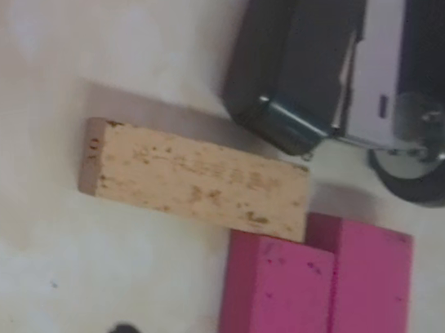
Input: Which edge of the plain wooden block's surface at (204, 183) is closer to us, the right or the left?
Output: Left
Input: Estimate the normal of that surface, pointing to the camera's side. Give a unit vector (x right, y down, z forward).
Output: x=0.56, y=0.06, z=-0.82
